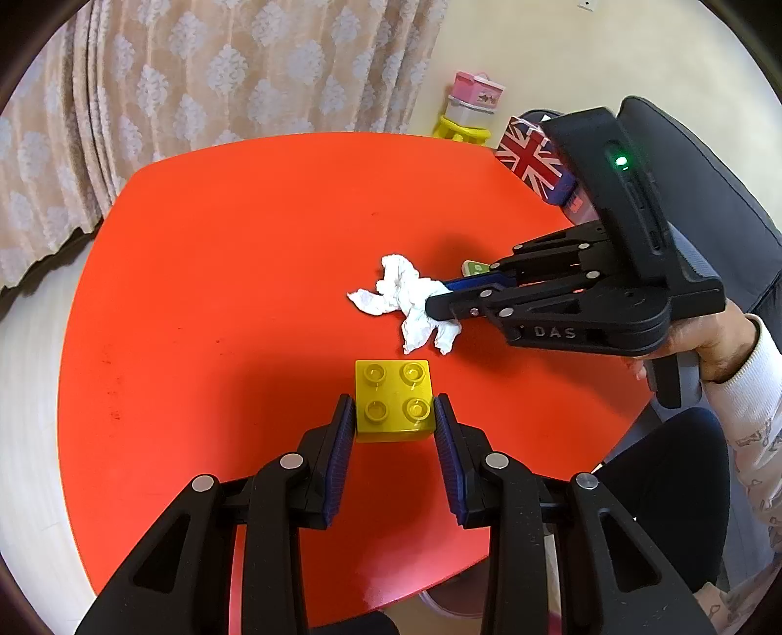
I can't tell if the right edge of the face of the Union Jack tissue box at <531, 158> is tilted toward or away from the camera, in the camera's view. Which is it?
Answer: toward the camera
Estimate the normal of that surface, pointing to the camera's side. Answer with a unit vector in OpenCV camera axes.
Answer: [-0.92, 0.17, -0.36]
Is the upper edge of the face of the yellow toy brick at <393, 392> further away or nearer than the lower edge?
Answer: further away
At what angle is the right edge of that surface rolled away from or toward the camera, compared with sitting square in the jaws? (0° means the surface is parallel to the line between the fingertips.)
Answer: away from the camera by 6°
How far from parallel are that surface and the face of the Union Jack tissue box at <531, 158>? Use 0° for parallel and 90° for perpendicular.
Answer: 85°
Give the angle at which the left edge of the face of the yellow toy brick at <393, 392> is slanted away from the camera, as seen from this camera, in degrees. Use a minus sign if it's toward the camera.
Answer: -8
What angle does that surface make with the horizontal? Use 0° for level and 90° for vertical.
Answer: 6°
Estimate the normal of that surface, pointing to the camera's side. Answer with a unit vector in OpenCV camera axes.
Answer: [0.12, -0.56, -0.82]
